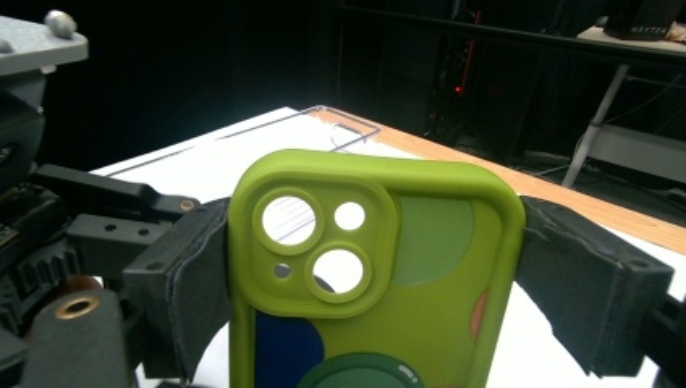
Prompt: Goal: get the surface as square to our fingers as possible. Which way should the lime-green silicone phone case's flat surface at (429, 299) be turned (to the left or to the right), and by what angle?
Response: turn it 1° left

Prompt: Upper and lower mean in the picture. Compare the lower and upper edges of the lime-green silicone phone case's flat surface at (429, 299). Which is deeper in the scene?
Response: lower

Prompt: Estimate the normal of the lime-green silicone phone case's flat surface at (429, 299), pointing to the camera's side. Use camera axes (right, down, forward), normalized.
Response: x=0.03, y=0.25, z=-0.97

